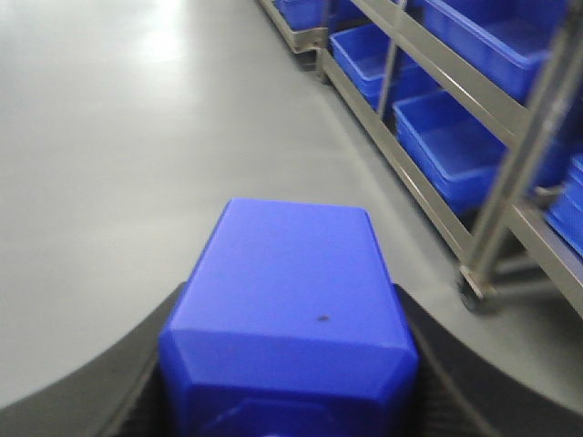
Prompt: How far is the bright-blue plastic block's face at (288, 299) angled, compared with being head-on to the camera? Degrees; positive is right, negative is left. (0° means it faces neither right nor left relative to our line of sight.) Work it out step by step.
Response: Normal (right, down, forward): (0.05, -0.88, -0.47)
Result: 4

